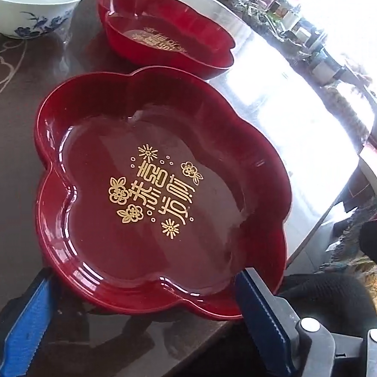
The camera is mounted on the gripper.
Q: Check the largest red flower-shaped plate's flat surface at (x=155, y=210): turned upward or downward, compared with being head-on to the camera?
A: Upward
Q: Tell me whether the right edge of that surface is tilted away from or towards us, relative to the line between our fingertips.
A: Away from us
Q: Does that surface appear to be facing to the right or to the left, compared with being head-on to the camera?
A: To the right
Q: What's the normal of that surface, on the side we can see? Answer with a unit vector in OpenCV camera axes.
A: (0.45, -0.45, -0.77)
